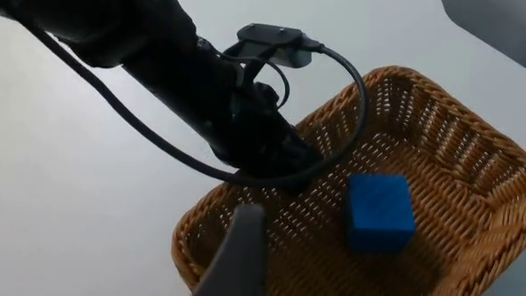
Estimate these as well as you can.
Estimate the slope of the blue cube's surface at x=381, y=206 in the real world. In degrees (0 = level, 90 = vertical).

2°.

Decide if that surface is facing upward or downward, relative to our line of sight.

Up.

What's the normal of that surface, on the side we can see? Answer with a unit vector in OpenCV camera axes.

[-0.01, -0.52, -0.85]

